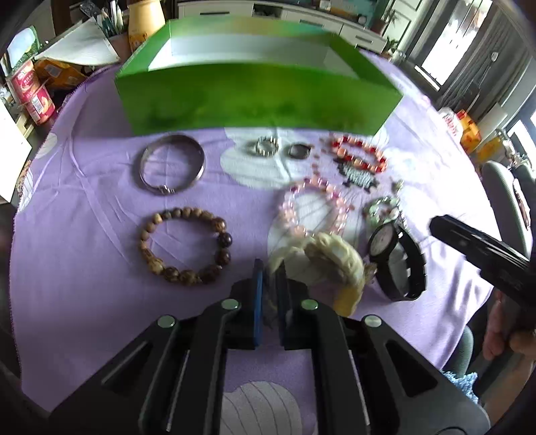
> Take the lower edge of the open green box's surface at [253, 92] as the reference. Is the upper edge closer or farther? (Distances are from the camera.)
Closer.
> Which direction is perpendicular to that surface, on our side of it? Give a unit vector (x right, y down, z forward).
[0.15, 0.93, -0.34]
